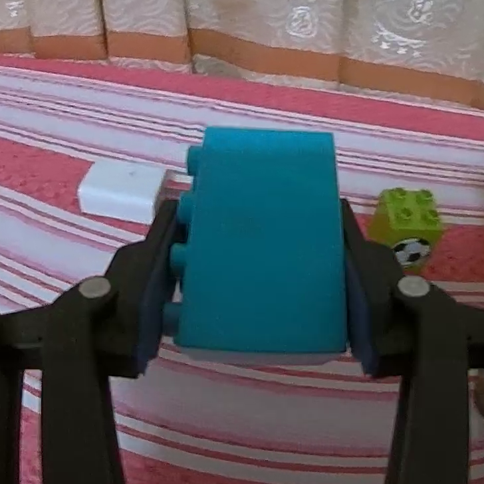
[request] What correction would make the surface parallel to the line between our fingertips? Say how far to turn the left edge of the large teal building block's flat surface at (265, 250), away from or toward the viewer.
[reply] Turn it 1 degree away from the viewer
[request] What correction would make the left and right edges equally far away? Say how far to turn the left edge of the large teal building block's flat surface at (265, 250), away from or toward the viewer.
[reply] Turn it 3 degrees away from the viewer
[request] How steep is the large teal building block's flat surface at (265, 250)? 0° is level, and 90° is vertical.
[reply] 20 degrees
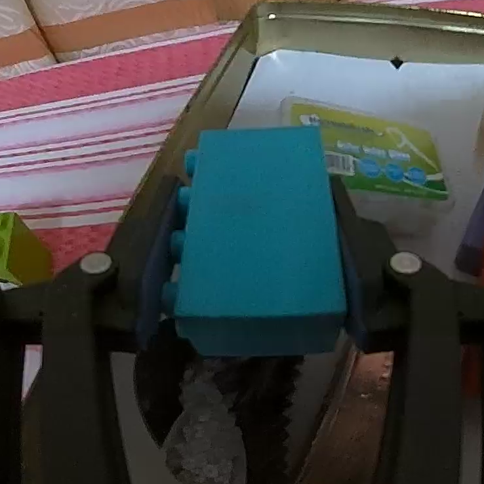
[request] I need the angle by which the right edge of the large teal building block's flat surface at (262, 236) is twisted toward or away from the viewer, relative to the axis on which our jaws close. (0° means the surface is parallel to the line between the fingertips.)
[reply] 3 degrees toward
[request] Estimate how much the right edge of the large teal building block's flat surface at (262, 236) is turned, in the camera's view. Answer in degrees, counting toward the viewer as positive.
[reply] 2
